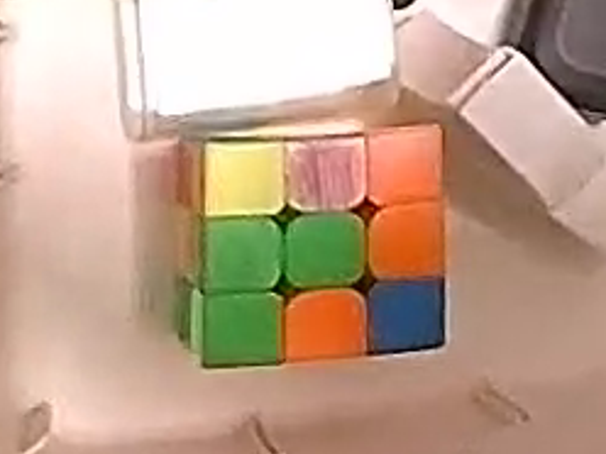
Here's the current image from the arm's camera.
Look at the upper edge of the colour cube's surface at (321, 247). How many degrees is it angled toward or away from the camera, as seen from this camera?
5° toward.
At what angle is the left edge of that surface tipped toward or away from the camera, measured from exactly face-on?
11° toward.
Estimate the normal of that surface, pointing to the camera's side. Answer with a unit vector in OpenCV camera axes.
x=0.18, y=0.07, z=-0.98
